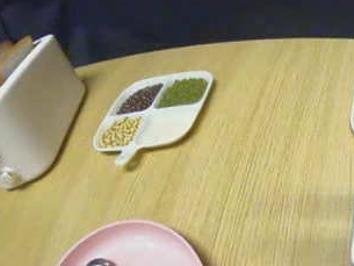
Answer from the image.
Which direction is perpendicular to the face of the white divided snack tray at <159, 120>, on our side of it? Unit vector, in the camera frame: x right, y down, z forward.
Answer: (-0.35, -0.69, -0.64)
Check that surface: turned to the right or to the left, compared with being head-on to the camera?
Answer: Left
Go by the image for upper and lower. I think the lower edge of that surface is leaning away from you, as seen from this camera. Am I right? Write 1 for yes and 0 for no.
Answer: 0
